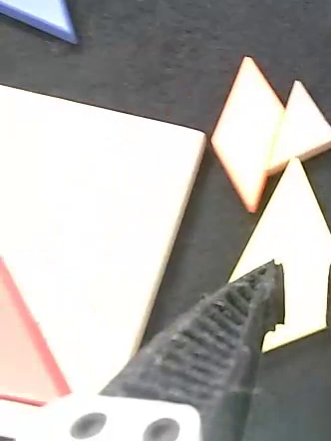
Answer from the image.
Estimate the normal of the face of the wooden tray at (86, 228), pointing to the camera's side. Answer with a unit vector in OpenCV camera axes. x=-0.23, y=-0.30, z=-0.93
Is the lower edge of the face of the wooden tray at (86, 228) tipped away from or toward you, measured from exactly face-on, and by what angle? toward by 18°
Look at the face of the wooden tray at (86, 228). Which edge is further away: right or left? left
